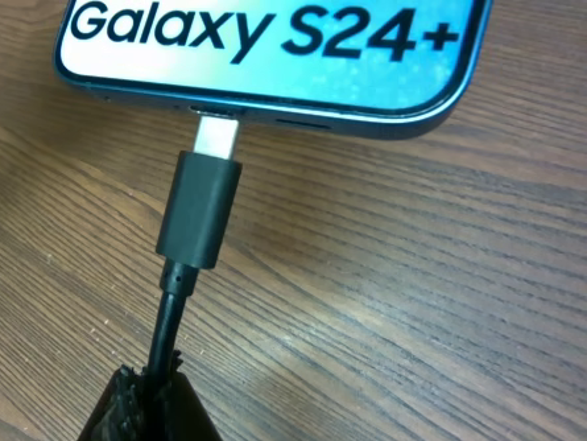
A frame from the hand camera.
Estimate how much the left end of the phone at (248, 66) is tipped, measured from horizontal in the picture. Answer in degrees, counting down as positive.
-4

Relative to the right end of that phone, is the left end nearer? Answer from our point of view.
no

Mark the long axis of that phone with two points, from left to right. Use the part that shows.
(54, 53) and (470, 82)

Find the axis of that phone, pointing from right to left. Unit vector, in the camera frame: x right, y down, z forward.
(-0.97, -0.22, 0.13)

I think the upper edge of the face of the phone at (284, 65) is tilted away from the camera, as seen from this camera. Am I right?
yes

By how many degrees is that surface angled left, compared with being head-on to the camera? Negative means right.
9

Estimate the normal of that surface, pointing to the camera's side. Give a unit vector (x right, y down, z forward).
(-0.09, -0.17, -0.98)

